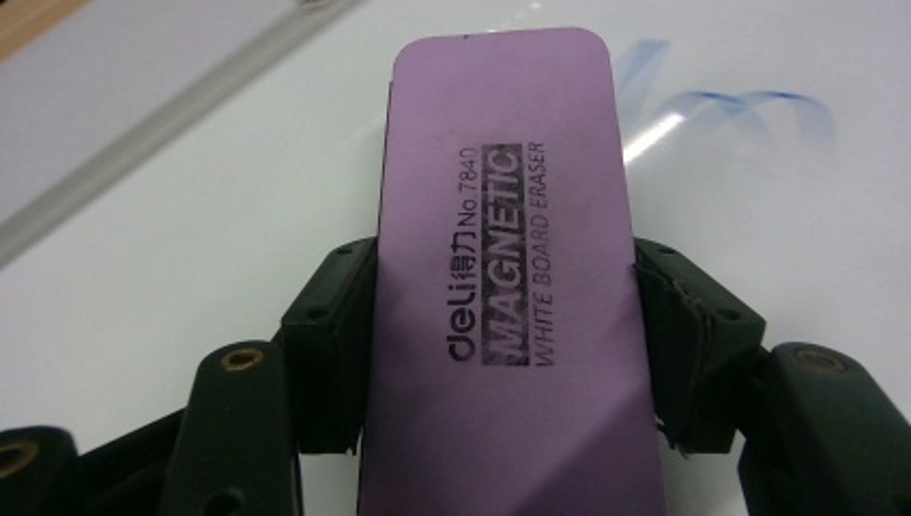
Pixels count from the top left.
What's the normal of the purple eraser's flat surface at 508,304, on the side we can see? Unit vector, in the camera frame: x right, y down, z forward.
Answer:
(-0.09, -0.33, -0.94)
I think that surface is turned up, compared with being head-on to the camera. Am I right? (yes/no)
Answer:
yes
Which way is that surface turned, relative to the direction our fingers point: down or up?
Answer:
up
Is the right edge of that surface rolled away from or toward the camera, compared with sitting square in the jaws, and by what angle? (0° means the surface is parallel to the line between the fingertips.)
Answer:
5° toward
